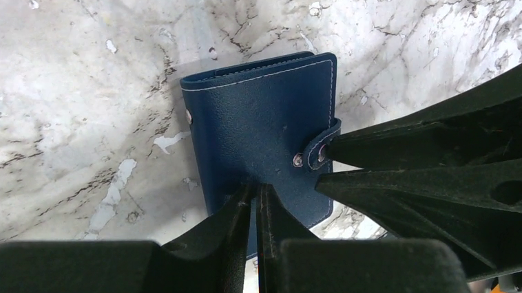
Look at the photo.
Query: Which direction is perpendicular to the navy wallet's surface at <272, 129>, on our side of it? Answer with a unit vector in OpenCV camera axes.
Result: (0.48, 0.35, -0.80)
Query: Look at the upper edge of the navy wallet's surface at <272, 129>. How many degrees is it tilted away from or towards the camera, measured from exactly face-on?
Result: 21° towards
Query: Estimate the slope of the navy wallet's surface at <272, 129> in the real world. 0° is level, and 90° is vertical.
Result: 4°
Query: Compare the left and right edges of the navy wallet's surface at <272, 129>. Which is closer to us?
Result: Left
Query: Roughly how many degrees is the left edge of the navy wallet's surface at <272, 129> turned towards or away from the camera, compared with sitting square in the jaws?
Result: 29° towards
